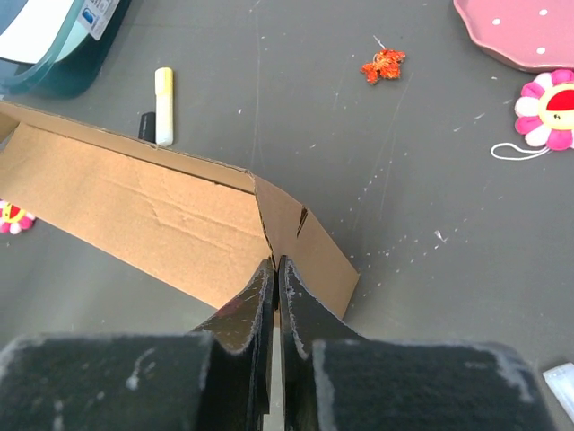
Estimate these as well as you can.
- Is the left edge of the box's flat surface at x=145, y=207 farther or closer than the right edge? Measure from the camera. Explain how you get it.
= Normal (right, down, forward): x=-0.30, y=-0.36, z=-0.88
Result: Farther.
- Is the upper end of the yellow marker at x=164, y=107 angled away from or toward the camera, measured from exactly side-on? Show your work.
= Ends: upper x=164, y=67; lower x=165, y=146
Axis, lower to upper (right, down, forward): x=-0.11, y=-0.96, z=0.26
Result: Away.
